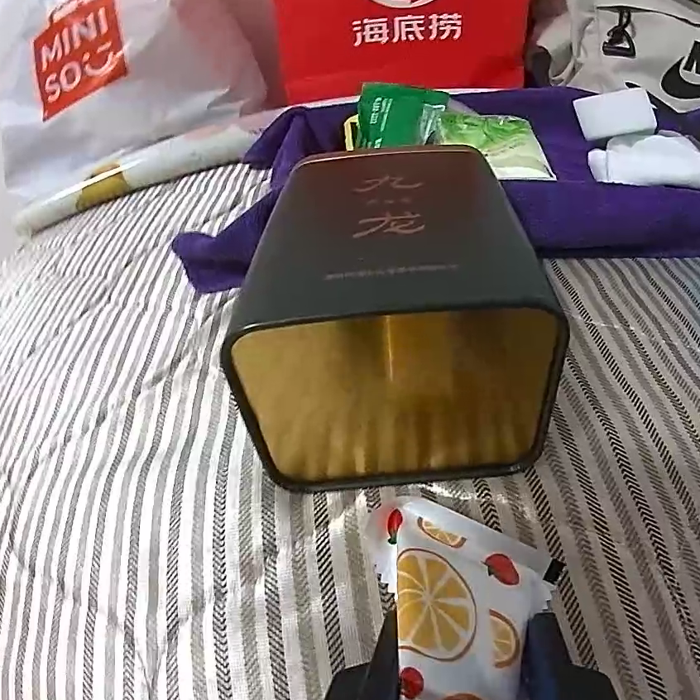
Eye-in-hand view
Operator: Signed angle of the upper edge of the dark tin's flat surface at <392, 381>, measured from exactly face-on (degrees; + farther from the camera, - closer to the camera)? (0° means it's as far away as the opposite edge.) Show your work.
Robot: Normal (right, down, forward): [-0.02, 0.64, -0.77]
Result: -43
